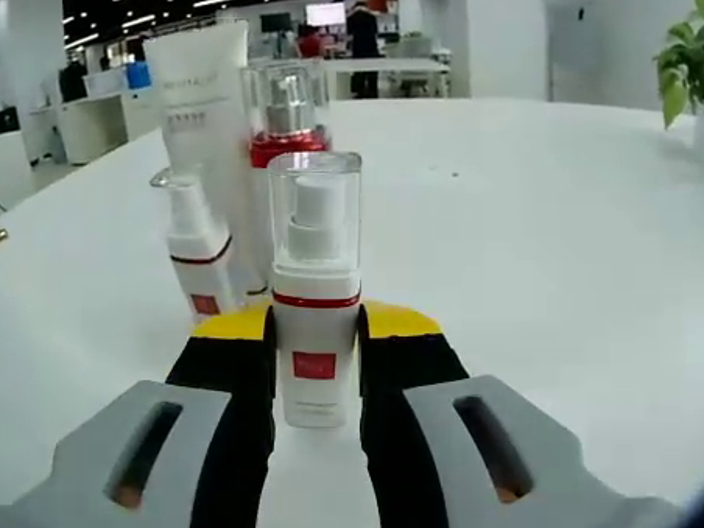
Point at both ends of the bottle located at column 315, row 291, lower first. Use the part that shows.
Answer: column 313, row 427 and column 317, row 152
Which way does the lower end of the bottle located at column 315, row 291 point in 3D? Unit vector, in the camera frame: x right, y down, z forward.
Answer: x=-0.05, y=0.89, z=0.45
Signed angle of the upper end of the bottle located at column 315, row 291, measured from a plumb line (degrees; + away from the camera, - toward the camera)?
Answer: 10
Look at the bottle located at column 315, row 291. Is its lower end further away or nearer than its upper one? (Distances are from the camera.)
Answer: further away
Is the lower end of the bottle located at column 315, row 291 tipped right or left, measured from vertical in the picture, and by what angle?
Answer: left by 1°
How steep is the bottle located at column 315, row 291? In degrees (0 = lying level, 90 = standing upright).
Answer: 78°
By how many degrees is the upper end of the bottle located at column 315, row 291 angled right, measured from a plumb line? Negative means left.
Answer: 6
